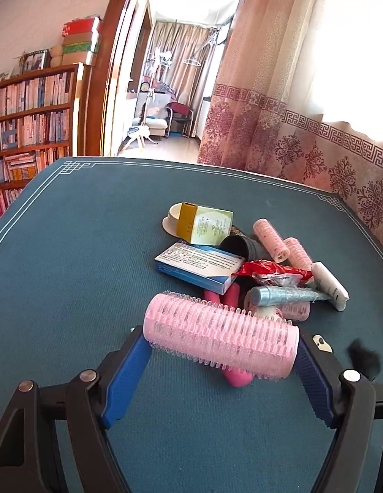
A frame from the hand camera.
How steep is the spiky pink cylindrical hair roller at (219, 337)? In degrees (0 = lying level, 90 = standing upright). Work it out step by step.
Ends: right (295, 358); left (145, 311)
Axis, left to right (right, down, forward): (0.92, 0.24, -0.31)
Up: (0.14, -0.76, -0.63)
Result: 8 degrees.

